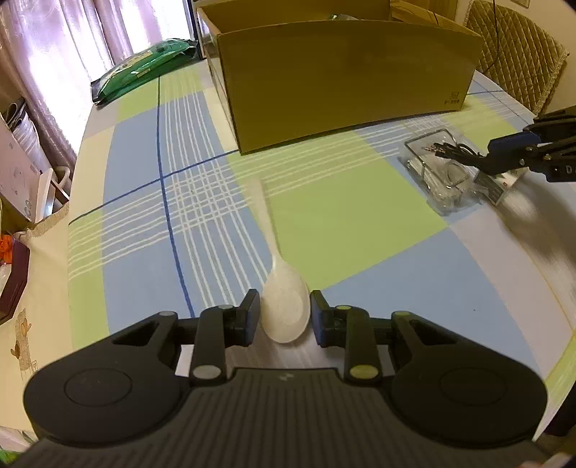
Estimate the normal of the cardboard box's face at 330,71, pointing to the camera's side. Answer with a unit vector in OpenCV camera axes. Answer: [0.35, 0.80, -0.49]
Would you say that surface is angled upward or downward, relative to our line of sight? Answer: down
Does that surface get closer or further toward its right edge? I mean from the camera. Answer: further
